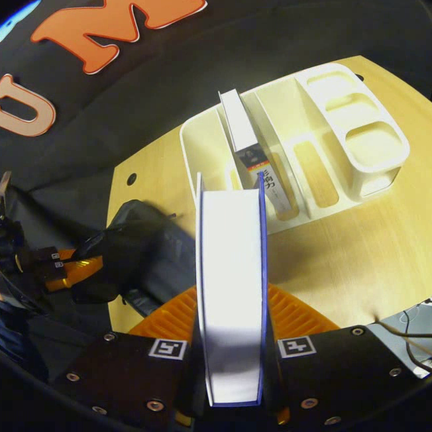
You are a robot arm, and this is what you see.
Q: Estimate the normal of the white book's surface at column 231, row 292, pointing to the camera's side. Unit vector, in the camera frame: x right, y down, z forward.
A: [-0.15, -0.29, -0.95]
